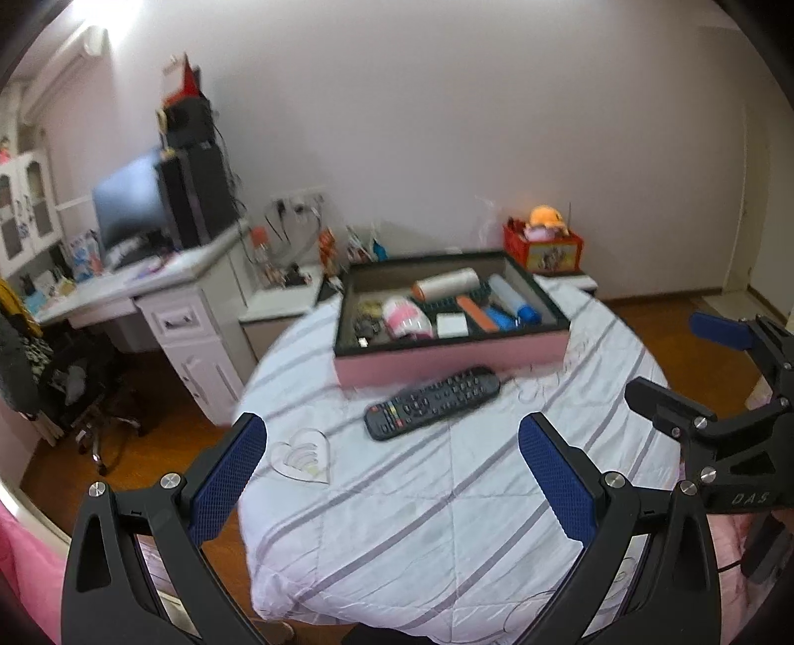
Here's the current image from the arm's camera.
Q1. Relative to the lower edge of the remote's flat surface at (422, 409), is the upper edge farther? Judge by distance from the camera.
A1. Yes

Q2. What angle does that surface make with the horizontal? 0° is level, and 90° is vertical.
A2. 5 degrees

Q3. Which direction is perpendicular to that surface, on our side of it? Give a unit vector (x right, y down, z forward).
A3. [-0.09, -0.77, -0.64]

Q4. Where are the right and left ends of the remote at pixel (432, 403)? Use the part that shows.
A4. (497, 376) and (366, 426)

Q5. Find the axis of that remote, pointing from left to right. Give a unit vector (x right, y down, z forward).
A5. [0.93, -0.29, 0.22]

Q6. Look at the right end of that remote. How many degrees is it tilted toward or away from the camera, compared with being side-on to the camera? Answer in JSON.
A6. {"direction": "away", "degrees": 15}

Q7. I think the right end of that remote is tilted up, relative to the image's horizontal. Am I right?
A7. Yes

